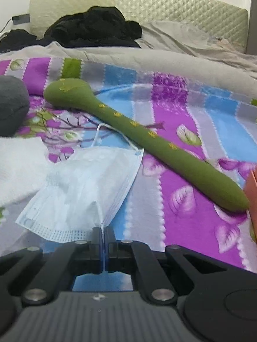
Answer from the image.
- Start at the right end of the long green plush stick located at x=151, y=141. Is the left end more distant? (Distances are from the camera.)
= Yep.
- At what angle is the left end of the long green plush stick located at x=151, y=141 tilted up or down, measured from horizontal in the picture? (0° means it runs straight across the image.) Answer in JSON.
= {"direction": "up", "degrees": 34}
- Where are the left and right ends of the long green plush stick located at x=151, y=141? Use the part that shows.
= x=50, y=80 and x=245, y=211
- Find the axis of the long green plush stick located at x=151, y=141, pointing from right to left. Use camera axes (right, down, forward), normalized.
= (-0.65, -0.55, 0.52)
